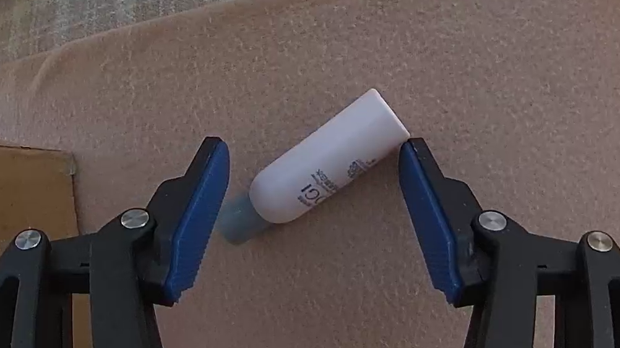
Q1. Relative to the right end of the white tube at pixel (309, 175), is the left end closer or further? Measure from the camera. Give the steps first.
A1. Ends: left (221, 231); right (394, 113)
Axis, right to left (right, down, forward): (-0.78, 0.54, 0.31)
Result: further

